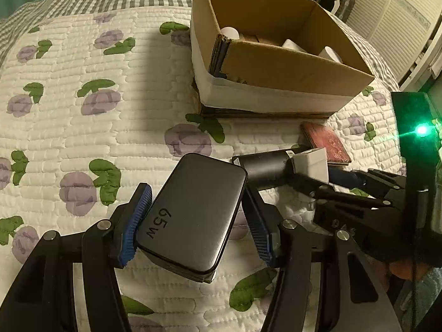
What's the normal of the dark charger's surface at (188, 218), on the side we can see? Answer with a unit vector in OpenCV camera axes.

x=0.09, y=-0.59, z=-0.80

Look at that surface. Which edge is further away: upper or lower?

Upper

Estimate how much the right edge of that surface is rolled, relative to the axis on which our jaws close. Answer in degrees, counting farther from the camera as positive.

-1

